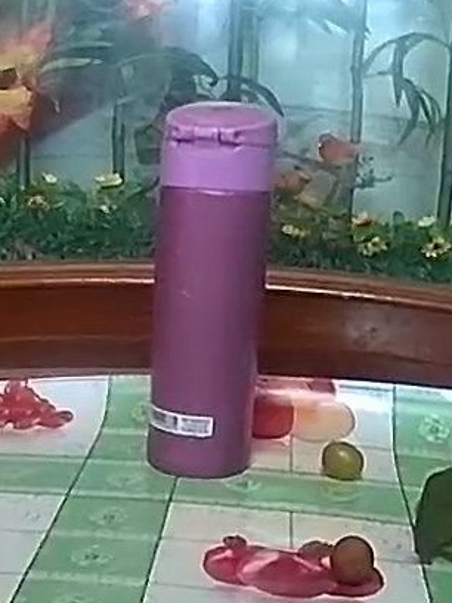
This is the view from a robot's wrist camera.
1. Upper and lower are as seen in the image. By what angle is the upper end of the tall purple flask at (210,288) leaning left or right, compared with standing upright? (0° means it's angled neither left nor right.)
1° right
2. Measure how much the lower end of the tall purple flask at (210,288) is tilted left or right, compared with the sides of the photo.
5° left
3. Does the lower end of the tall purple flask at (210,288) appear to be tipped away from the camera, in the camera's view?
yes
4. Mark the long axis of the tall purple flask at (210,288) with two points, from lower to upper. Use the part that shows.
(194,476) and (227,103)
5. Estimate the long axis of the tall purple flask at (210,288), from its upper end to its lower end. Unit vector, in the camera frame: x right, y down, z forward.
(-0.09, 0.98, 0.19)
